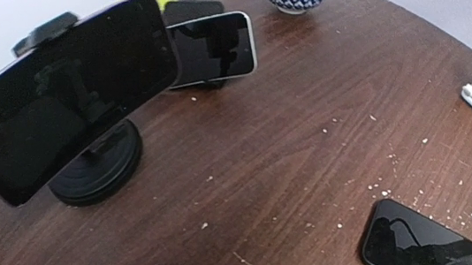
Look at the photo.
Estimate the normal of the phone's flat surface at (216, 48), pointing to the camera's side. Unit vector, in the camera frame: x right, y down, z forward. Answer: (-0.18, 0.40, -0.90)
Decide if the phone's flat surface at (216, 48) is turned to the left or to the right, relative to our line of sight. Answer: left
